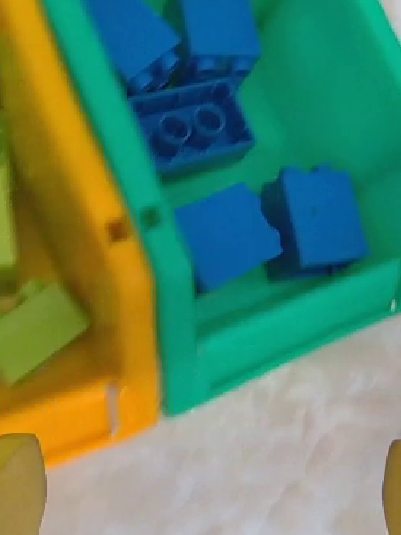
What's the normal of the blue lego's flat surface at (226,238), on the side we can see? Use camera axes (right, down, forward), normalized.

(0.31, -0.24, -0.92)

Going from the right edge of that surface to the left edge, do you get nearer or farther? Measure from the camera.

nearer

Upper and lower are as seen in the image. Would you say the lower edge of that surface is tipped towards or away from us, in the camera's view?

towards

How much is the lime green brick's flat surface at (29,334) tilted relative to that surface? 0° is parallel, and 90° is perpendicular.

2°

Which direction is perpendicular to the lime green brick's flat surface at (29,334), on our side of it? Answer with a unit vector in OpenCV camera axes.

(0.31, -0.21, -0.93)

